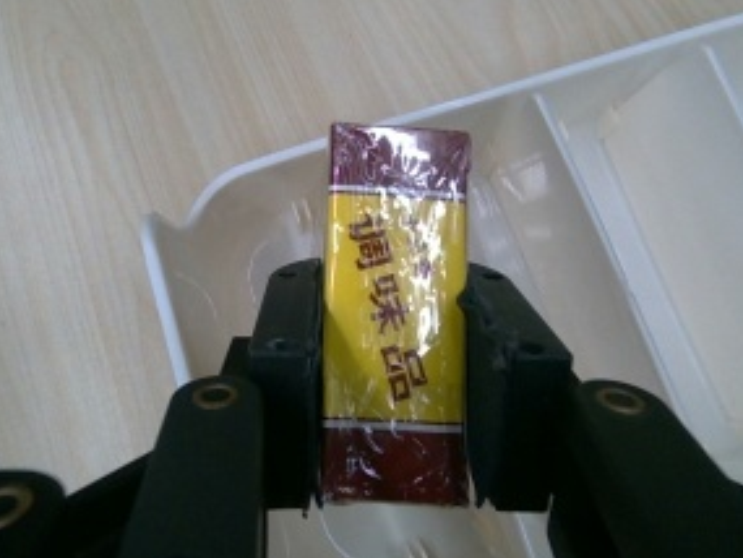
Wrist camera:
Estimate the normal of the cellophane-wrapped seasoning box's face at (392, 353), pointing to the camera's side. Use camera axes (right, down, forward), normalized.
x=0.09, y=-0.20, z=-0.98
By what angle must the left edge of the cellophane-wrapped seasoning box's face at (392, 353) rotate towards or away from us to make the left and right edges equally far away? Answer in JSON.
{"turn": "away", "degrees": 7}
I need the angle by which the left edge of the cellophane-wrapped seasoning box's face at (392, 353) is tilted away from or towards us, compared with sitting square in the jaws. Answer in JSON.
{"direction": "none", "degrees": 0}
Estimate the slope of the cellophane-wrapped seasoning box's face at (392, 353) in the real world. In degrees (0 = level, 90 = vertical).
2°
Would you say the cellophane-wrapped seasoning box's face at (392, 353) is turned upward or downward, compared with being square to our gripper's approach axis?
up
